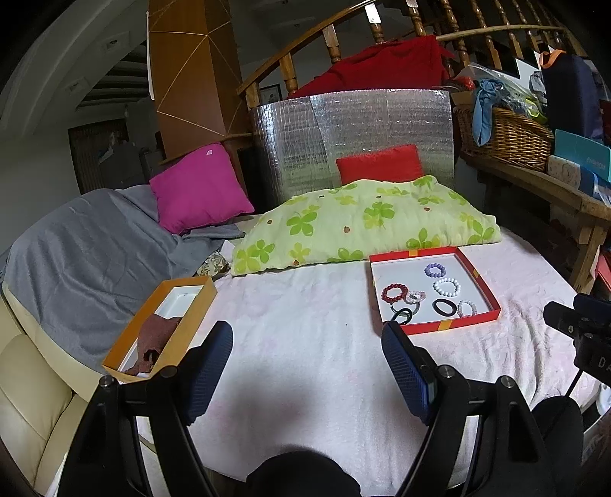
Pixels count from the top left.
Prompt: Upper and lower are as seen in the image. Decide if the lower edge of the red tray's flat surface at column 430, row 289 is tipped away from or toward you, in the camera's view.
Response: Toward me

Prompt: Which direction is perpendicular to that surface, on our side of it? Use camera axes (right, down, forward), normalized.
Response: [-0.18, -0.87, -0.46]

